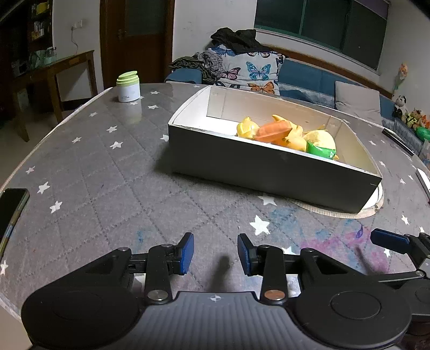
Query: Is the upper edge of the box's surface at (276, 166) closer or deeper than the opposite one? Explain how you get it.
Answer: Normal (right, down, forward): [-0.21, 0.64, -0.73]
Result: closer
